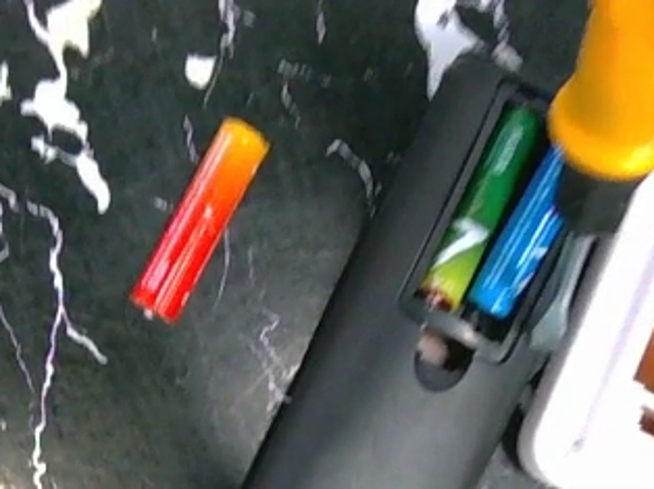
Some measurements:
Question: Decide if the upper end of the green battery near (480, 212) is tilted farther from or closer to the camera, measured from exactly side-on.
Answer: Farther

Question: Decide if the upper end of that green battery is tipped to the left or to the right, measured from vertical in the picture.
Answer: Right

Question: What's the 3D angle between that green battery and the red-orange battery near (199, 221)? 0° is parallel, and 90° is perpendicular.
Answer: 3 deg

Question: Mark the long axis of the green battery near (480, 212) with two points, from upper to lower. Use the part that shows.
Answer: (530, 109) and (434, 308)

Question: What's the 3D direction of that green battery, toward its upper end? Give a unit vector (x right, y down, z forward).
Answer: [0.44, -0.87, 0.21]

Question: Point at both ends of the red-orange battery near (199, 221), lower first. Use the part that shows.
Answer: (150, 312) and (250, 126)

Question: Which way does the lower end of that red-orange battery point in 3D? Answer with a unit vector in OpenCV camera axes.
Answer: [-0.48, 0.85, -0.22]

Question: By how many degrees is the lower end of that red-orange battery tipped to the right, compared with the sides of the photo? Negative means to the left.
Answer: -28

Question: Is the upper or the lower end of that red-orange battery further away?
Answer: Upper

